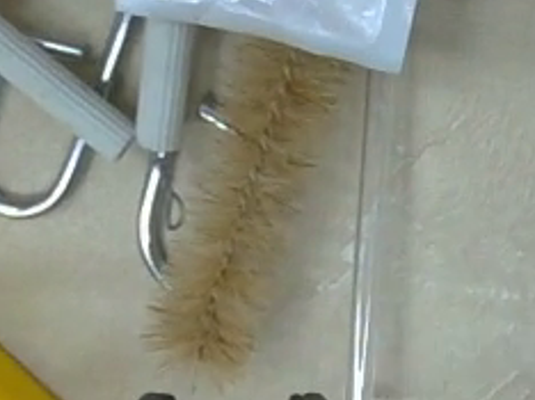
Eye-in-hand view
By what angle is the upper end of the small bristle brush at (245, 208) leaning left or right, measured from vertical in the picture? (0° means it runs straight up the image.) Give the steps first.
Ends: upper (297, 46); lower (194, 365)
Result: 18 degrees right
